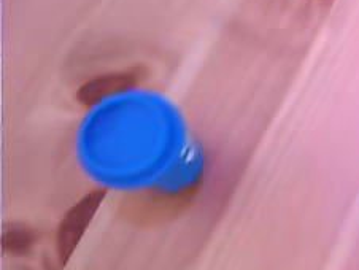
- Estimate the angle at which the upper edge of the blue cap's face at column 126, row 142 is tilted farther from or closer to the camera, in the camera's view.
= Farther from the camera by 17 deg.
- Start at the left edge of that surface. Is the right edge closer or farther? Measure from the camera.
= Closer.
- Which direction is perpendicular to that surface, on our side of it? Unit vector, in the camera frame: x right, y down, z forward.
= [-0.34, -0.27, -0.90]
